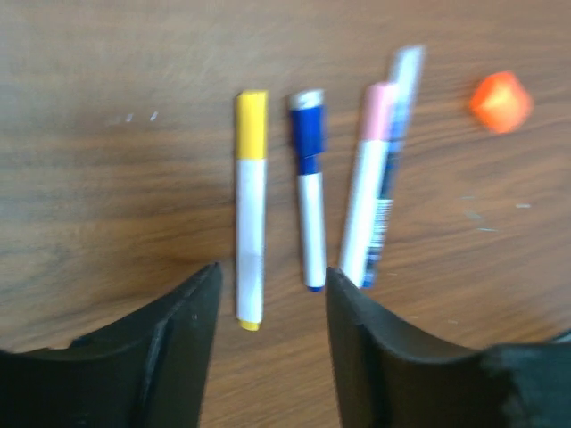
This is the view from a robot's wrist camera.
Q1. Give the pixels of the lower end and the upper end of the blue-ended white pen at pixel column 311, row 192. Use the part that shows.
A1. column 315, row 291 and column 306, row 90

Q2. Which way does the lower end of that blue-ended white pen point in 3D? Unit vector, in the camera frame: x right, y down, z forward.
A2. (0.07, 0.93, 0.37)

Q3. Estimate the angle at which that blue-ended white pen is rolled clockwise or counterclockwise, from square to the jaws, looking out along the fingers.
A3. Counterclockwise by 5 degrees.

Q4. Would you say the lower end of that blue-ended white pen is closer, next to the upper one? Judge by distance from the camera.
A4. No.

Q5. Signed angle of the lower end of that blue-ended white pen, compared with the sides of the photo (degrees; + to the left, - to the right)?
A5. -2

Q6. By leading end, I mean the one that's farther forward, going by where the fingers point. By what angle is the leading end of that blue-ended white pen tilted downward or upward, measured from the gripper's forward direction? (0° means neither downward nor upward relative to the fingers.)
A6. Upward by 64 degrees.

